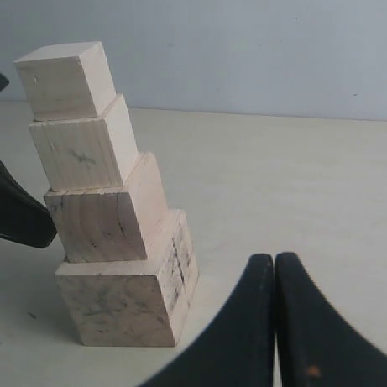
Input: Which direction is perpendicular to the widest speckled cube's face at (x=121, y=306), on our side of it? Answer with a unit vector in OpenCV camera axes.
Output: [-0.23, 0.55, -0.81]
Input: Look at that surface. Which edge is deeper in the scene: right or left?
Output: Left.
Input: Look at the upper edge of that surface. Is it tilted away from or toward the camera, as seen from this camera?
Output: Toward.
